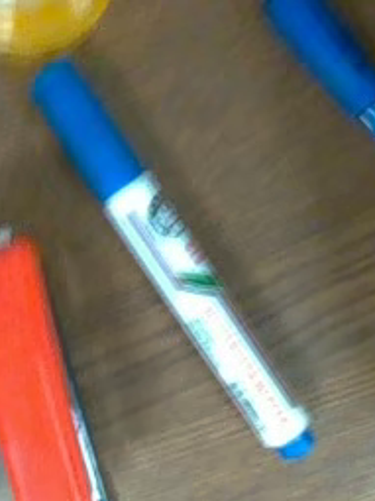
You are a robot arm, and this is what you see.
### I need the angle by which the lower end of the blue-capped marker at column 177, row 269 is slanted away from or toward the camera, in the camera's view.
8° away

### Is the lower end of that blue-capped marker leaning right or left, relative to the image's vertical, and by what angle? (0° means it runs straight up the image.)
33° right

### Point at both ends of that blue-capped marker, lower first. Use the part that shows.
column 302, row 458 and column 44, row 68

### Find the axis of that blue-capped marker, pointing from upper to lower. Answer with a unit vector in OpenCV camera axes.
(0.55, 0.83, 0.11)

